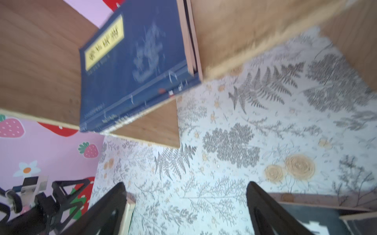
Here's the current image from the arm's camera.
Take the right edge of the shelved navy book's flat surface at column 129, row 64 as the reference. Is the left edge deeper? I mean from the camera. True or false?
true
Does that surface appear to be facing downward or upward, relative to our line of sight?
up
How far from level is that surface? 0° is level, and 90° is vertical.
12°
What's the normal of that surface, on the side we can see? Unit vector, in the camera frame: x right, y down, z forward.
x=-0.48, y=-0.11, z=-0.87
